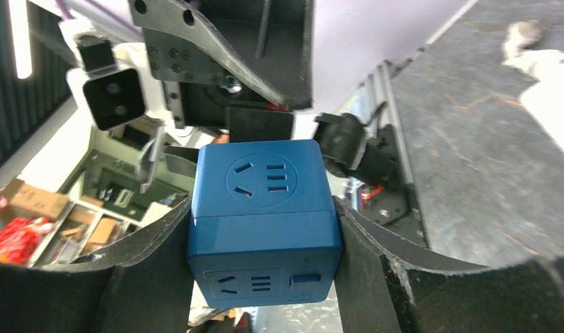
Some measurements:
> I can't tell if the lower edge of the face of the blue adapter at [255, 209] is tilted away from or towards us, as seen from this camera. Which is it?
Towards us
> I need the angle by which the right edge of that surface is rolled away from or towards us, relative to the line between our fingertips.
1° towards us
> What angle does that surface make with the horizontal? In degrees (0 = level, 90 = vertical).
59°
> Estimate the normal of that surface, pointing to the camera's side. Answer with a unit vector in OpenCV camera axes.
[0.02, -0.72, -0.70]
